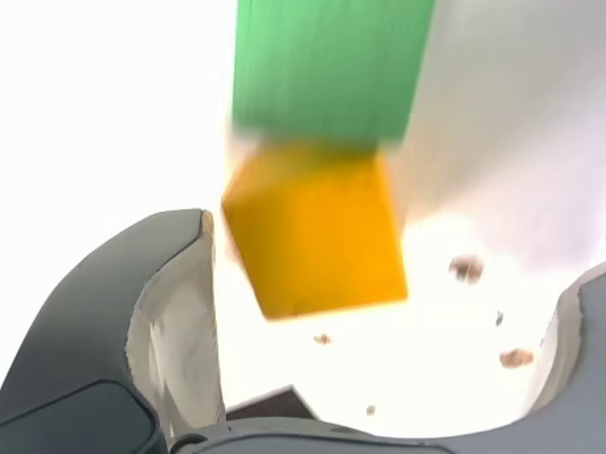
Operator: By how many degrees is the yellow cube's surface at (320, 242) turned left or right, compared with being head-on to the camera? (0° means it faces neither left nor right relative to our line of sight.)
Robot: 0°
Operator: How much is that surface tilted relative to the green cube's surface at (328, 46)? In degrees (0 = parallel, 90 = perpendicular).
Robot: 7°
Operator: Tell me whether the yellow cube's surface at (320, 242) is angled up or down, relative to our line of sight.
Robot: down
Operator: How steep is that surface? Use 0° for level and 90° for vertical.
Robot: 5°
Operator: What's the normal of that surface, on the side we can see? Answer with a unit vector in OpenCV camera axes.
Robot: x=-0.03, y=0.41, z=-0.91
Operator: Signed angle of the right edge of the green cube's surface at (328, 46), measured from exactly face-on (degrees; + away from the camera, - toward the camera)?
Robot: -5
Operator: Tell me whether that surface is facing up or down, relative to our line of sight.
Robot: down
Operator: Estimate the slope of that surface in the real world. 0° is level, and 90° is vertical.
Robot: 2°
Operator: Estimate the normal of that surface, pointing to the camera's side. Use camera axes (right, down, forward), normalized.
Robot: x=-0.13, y=0.45, z=-0.88
